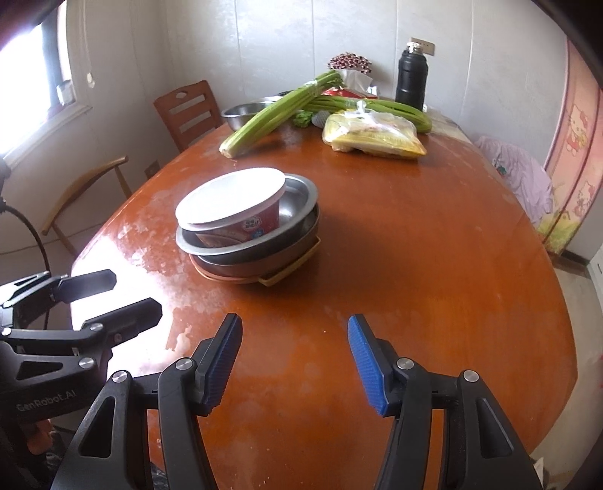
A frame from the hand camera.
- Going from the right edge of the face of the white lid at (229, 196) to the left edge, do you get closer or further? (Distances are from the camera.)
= Further
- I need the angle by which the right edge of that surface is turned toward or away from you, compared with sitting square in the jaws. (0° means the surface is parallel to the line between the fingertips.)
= 10 degrees toward
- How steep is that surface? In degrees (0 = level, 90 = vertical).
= 10 degrees
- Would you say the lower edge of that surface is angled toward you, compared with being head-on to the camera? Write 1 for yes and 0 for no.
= 1
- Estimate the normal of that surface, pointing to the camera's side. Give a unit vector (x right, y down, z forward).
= x=-0.16, y=-0.76, z=-0.63
